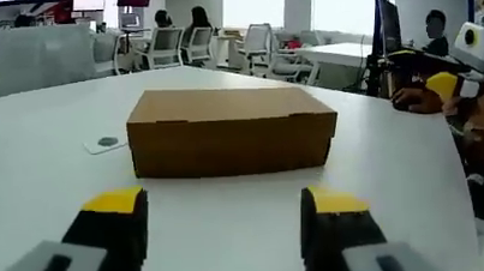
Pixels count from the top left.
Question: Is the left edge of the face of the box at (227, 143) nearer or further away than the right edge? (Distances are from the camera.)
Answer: Nearer

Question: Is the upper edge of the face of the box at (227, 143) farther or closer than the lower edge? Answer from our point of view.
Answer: Closer

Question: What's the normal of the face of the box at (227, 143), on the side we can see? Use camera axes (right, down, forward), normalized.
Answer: (0.20, 0.49, -0.85)

